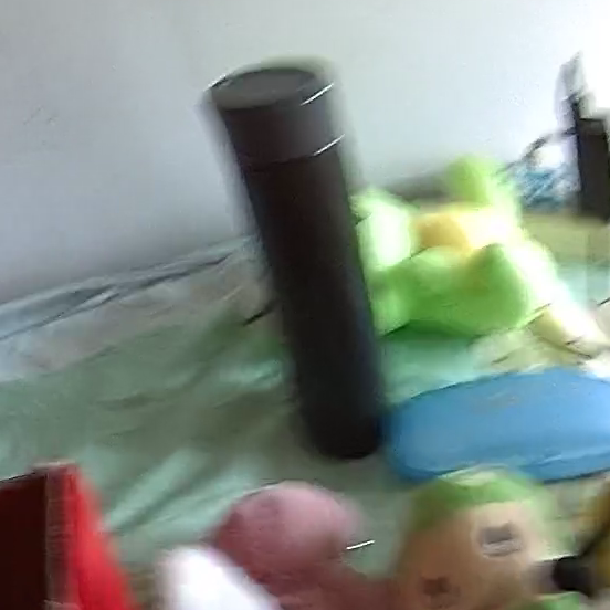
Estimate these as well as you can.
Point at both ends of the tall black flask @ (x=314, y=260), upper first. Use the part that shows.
(x=268, y=65) and (x=343, y=459)
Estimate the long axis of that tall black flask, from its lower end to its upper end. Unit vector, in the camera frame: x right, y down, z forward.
x=-0.14, y=-0.82, z=-0.55
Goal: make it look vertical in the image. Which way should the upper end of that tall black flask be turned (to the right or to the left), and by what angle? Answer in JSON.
{"turn": "right", "degrees": 11}
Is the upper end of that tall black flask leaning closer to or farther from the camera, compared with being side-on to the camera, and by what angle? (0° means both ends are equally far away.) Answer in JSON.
{"direction": "closer", "degrees": 33}
